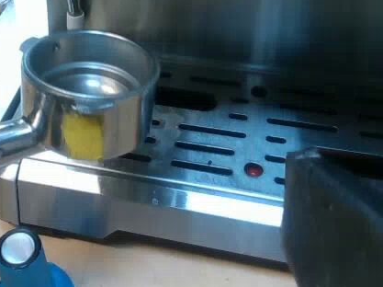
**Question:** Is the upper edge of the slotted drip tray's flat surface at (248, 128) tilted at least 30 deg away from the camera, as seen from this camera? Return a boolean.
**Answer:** true

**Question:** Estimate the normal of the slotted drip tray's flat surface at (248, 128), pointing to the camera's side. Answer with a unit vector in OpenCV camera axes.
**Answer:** x=0.05, y=-0.66, z=-0.75

